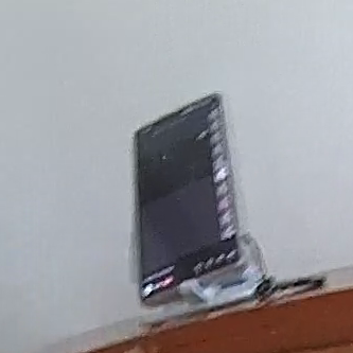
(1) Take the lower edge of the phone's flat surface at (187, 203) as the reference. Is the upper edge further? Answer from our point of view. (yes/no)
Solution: yes
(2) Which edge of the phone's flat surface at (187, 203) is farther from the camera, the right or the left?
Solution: the left edge
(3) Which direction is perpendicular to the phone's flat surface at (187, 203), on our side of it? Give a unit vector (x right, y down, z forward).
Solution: (-0.57, -0.51, -0.65)
